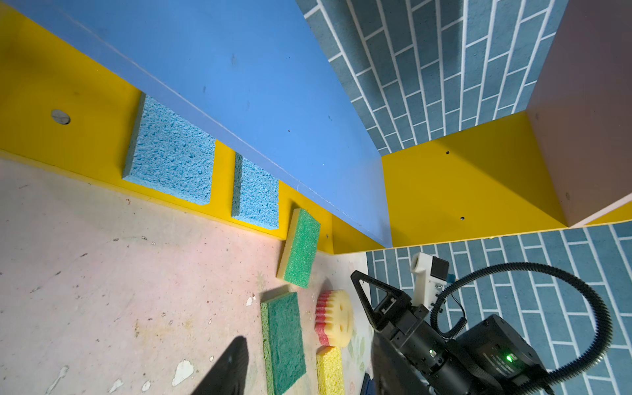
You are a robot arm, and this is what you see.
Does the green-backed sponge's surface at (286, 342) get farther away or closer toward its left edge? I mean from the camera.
Closer.
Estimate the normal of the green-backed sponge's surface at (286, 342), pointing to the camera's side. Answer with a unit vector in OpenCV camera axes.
[0.85, -0.21, -0.48]
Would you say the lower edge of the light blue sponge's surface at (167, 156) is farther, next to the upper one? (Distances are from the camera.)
No.
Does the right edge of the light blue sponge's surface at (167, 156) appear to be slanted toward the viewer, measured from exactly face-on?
No.
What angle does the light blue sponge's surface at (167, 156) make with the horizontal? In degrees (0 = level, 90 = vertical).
1 deg.
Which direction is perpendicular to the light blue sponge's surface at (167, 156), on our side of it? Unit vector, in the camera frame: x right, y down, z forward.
[0.86, -0.21, -0.47]
